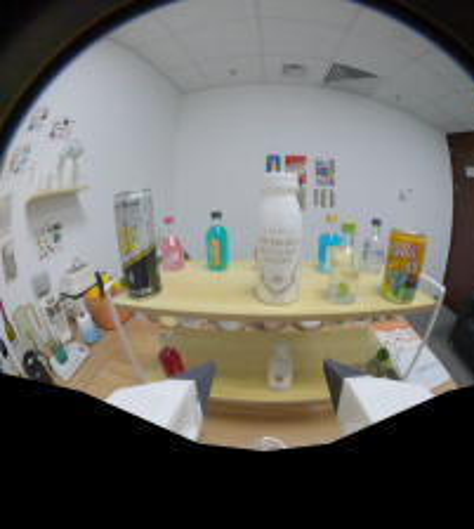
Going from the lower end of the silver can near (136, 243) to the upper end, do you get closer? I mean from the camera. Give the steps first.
Ends: upper (134, 190); lower (144, 296)
Axis, lower to upper (right, down, forward): (-0.01, -0.95, -0.30)
Result: yep
